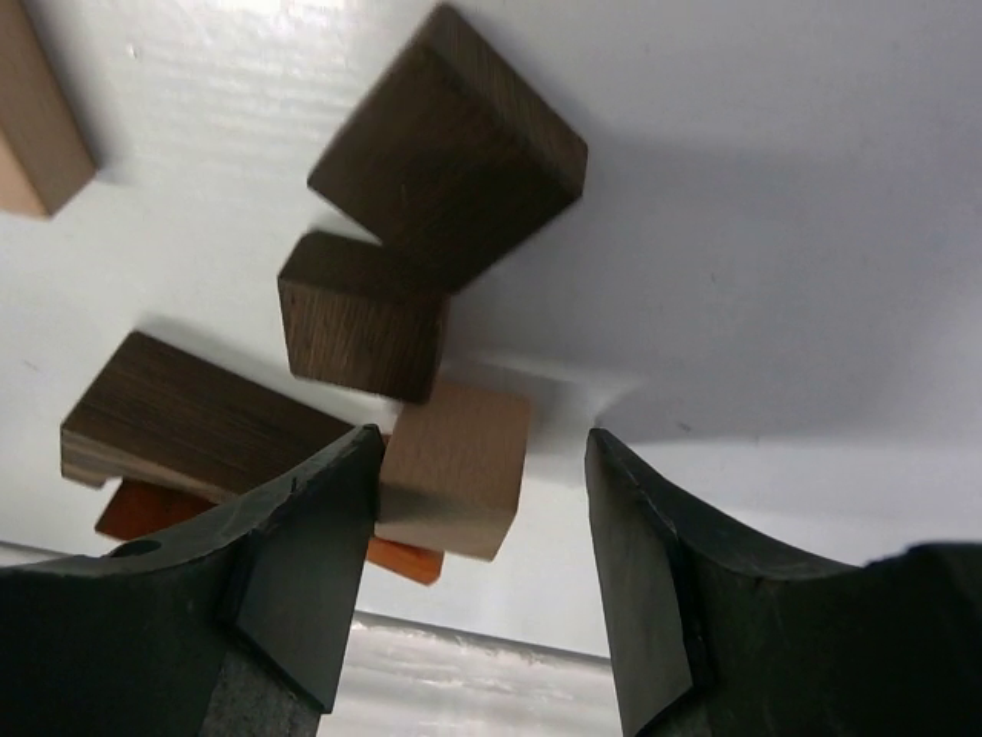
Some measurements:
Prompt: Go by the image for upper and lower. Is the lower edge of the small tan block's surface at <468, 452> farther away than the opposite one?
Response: No.

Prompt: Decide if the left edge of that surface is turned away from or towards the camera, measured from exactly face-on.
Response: Towards the camera.

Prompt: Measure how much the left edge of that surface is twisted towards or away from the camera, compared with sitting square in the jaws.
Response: 15° towards the camera.

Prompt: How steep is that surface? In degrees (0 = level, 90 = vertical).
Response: 86°.

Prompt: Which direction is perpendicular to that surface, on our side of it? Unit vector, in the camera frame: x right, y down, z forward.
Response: (0.23, -0.55, -0.81)

